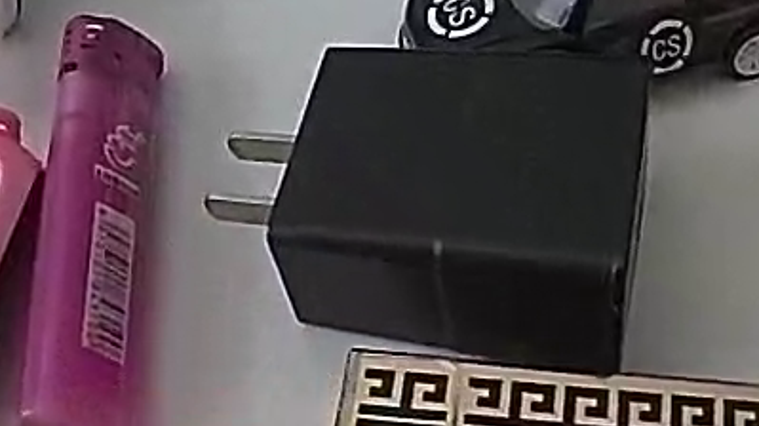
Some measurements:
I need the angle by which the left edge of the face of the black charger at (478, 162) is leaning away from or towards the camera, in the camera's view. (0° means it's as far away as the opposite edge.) 9° away
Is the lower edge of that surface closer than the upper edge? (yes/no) yes
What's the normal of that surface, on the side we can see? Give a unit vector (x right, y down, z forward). (-0.19, -0.57, -0.80)
